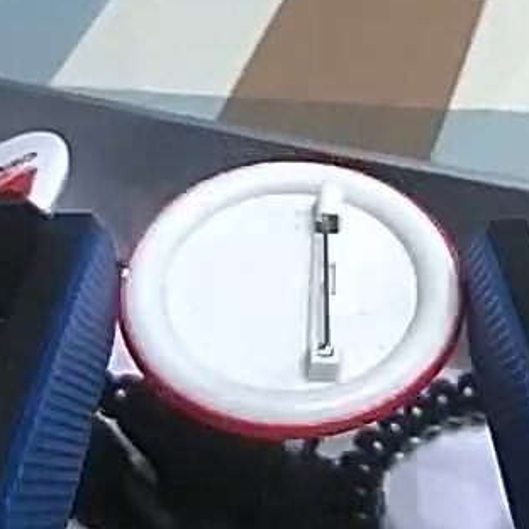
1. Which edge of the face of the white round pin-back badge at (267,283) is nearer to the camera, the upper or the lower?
Lower.
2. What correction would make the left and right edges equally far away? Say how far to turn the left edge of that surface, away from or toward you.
Turn it 1° toward me.
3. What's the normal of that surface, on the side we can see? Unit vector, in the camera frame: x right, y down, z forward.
[-0.01, -0.55, -0.83]
